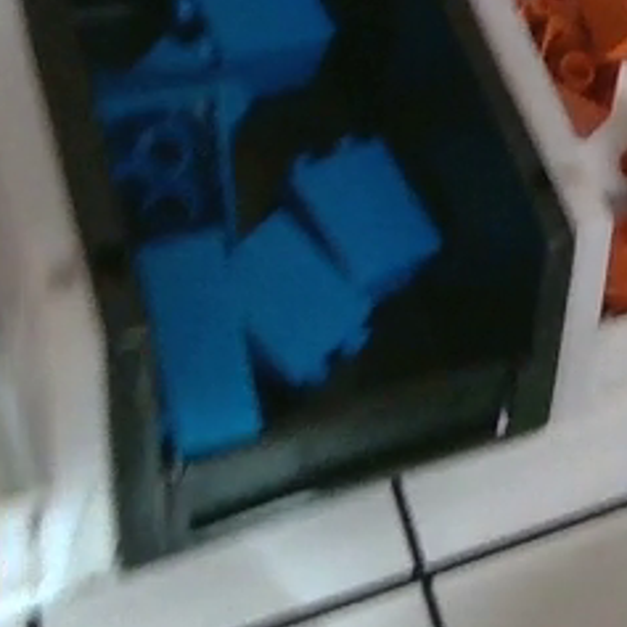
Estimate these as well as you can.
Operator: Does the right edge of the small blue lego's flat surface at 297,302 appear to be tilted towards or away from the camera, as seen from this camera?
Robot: away from the camera
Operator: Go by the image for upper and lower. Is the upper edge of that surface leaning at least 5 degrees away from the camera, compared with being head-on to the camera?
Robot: yes
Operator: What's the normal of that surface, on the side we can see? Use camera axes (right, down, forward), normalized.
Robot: [0.31, -0.31, -0.90]
